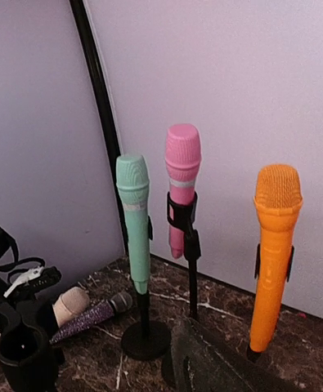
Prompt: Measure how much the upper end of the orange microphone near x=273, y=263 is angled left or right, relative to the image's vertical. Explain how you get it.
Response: Ends: upper x=276, y=164; lower x=254, y=361
Result: 6 deg right

